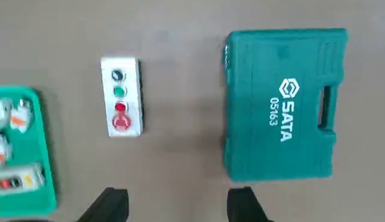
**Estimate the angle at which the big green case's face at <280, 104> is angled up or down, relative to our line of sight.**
down by 11°

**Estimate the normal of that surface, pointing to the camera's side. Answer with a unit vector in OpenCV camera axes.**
(0.04, 0.20, -0.98)

